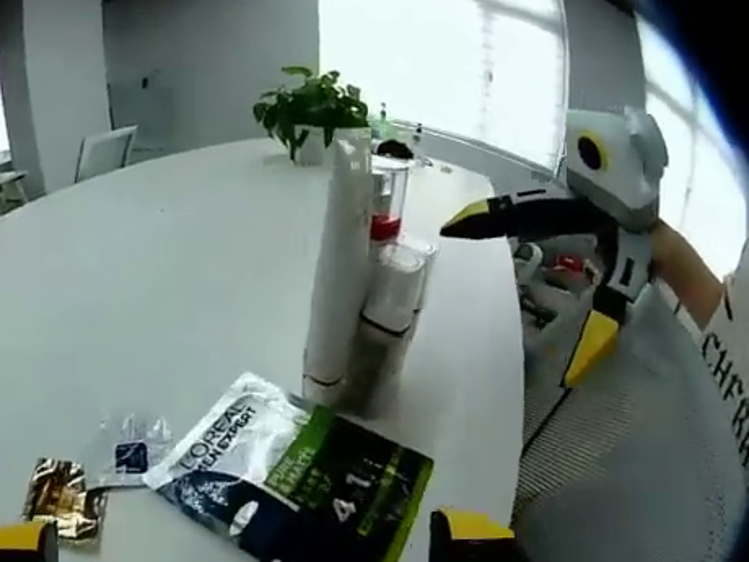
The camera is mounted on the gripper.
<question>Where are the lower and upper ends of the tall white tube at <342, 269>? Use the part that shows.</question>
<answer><319, 402> and <354, 137></answer>
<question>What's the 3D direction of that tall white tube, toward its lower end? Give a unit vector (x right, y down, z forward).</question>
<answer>x=-0.19, y=0.87, z=0.46</answer>
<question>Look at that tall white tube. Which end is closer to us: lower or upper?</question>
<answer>Upper.</answer>
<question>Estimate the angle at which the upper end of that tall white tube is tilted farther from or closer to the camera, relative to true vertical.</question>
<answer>0 degrees.</answer>
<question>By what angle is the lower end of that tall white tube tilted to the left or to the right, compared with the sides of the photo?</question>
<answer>Left by 8 degrees.</answer>
